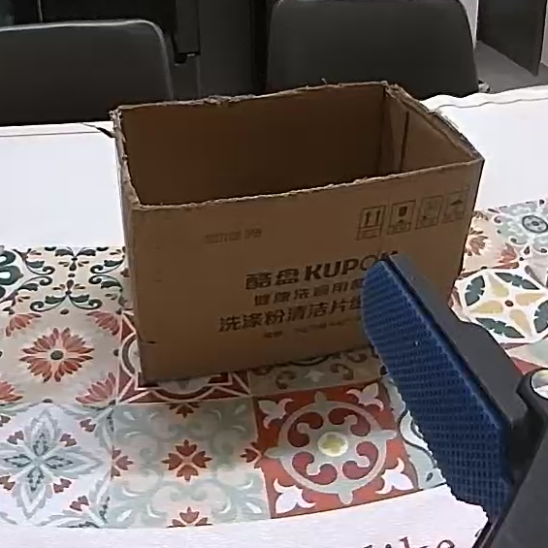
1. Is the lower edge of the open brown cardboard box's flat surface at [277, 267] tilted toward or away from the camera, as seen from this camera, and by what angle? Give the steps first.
Normal (right, down, forward): x=0.27, y=0.61, z=-0.74
Result: away by 39°
